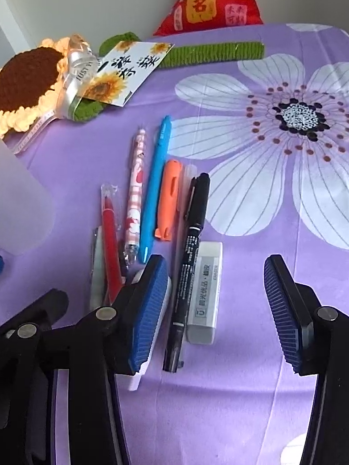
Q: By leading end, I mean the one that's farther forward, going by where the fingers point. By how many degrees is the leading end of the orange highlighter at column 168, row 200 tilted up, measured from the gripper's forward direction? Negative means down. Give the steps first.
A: Ends: upper column 174, row 159; lower column 163, row 240
Axis, lower to upper (right, down, forward): [0.10, -0.94, 0.34]
Fingers: [0.14, -0.40, 0.91]
Result: 46
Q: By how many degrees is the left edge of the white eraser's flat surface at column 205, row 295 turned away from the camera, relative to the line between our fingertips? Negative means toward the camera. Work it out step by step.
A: Normal (right, down, forward): [-0.21, -0.43, -0.88]
Line between the fingertips: [0.99, 0.01, -0.14]
Result: 5
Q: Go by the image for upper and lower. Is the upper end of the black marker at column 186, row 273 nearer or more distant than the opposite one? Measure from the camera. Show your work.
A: Ends: upper column 204, row 172; lower column 170, row 372
Axis, lower to upper (right, down, forward): [0.19, -0.88, 0.43]
Result: More distant
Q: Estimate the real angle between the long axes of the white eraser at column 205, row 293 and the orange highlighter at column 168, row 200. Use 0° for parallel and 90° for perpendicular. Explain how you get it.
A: Ends: upper column 211, row 241; lower column 199, row 345
Axis, lower to upper (right, down, forward): [0.17, -0.91, 0.39]
Other ends: upper column 174, row 159; lower column 163, row 240
Other axis, lower to upper: [0.10, -0.94, 0.34]
Result: 5°
